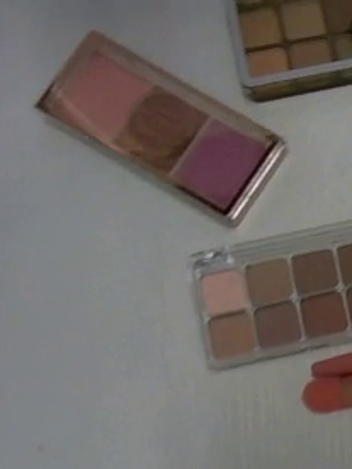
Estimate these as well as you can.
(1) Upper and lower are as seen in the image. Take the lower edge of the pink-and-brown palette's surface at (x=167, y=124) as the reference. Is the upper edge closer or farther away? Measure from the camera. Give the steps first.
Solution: Normal (right, down, forward): [-0.41, -0.36, -0.84]
Result: farther away
